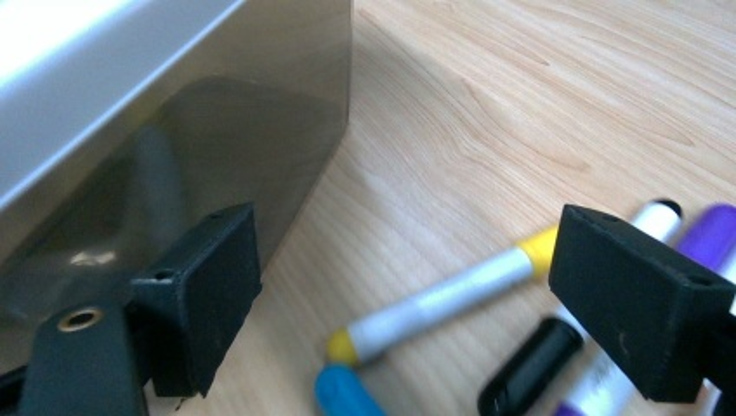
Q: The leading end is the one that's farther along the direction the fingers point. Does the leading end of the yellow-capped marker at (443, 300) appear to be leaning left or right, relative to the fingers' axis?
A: Right
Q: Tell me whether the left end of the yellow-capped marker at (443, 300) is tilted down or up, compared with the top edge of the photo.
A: Down
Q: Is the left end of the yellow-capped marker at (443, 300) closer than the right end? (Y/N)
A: Y
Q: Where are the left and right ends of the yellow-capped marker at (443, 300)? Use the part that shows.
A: (327, 356) and (564, 240)
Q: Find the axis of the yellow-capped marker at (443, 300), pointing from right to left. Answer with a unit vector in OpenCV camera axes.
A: (-0.91, 0.38, -0.19)
